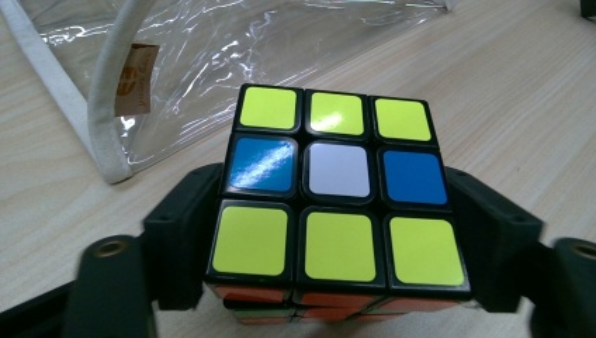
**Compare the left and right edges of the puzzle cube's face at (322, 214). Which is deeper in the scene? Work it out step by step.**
Normal (right, down, forward): [0.08, -0.50, -0.86]
Result: right

